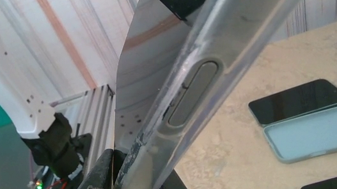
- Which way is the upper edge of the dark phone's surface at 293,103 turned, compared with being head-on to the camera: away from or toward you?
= away
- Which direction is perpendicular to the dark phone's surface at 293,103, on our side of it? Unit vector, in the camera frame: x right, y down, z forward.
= (-0.33, -0.74, -0.59)
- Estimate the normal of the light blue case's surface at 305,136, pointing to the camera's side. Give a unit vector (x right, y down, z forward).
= (-0.33, -0.73, -0.60)
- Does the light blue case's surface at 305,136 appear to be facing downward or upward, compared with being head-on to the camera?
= up
